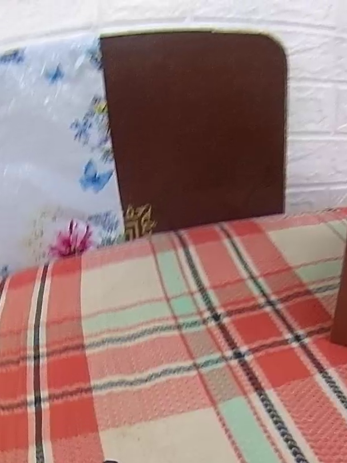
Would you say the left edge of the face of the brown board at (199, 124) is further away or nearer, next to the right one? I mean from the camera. Nearer.
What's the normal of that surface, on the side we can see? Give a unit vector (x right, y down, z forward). (0.23, 0.33, -0.92)
